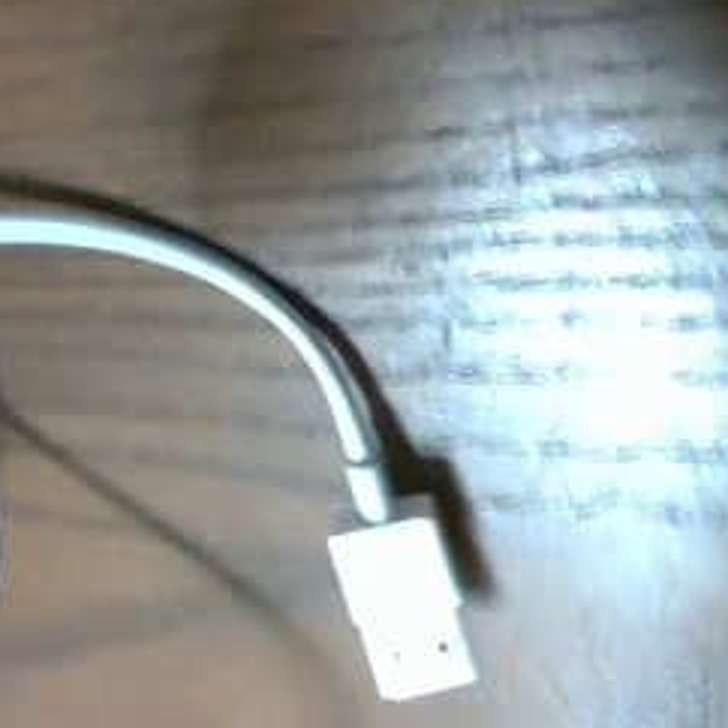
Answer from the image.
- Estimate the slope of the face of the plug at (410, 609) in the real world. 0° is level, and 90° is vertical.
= 10°
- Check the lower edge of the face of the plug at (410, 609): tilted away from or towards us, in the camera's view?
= away from us
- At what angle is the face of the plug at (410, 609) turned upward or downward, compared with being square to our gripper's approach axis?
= upward by 4°
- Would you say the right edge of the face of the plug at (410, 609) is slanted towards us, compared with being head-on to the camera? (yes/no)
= yes
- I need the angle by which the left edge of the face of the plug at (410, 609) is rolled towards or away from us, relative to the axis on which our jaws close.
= away from us by 7°
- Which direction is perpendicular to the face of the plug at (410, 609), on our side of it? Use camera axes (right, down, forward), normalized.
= x=-0.17, y=0.51, z=-0.84
